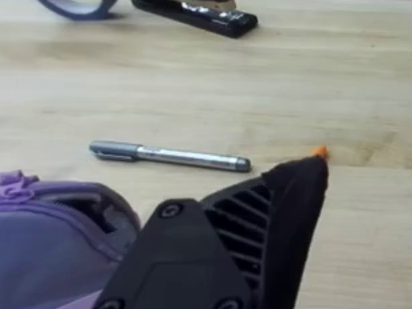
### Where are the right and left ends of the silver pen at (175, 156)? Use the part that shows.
(250, 165) and (90, 147)

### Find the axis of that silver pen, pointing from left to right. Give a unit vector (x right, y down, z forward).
x=0.84, y=0.11, z=-0.53

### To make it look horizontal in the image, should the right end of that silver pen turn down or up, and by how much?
turn it 6° up

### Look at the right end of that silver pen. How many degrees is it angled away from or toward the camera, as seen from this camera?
36° toward the camera

